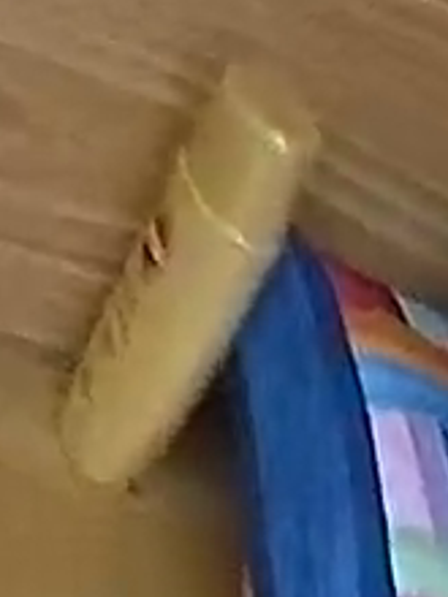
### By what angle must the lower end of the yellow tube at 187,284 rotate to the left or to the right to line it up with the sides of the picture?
Turn it to the right by 26 degrees

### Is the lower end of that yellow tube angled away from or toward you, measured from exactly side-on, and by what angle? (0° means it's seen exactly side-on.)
Away from me by 27 degrees

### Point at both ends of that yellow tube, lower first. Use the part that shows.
85,483 and 280,81

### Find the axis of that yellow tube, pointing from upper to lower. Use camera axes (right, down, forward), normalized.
x=-0.43, y=0.79, z=0.45

